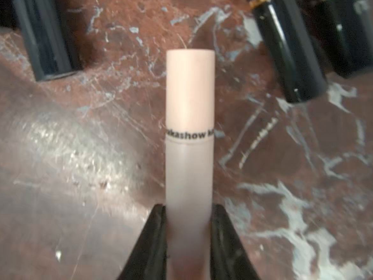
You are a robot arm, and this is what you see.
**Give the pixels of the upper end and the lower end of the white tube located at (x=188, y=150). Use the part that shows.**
(x=189, y=49) and (x=187, y=279)

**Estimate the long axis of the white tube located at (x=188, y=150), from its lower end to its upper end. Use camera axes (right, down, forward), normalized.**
(0.00, -0.95, -0.31)

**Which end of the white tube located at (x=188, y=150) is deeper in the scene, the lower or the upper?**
Lower

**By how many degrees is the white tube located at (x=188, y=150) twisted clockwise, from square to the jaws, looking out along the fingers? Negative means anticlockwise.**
0

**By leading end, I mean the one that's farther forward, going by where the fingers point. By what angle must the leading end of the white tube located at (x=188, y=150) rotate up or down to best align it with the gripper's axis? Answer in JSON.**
{"turn": "down", "degrees": 69}

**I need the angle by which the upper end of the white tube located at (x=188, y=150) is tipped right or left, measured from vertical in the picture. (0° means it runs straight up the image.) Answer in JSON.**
{"direction": "none", "degrees": 0}

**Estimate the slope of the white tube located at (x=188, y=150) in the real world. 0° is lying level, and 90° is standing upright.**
1 degree

